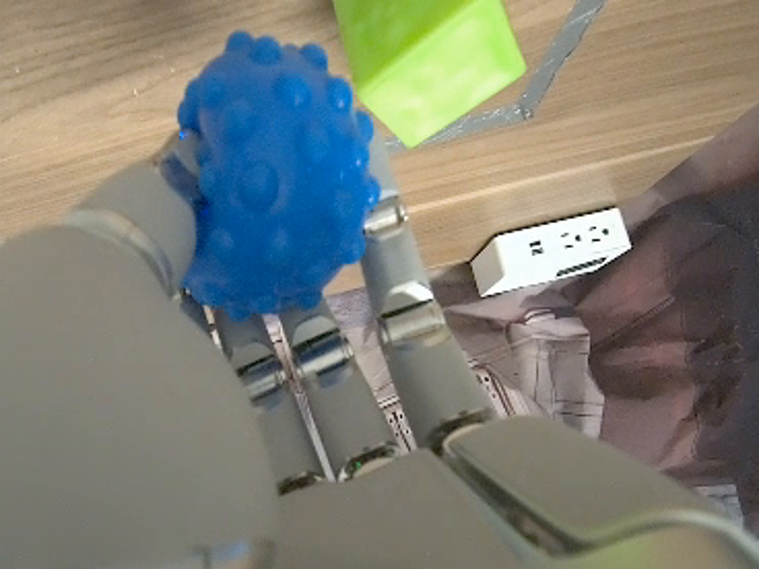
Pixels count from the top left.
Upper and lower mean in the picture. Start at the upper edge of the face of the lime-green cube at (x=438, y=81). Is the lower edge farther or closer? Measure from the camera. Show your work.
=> Normal (right, down, forward): [0.25, 0.91, -0.34]
Result: Farther.
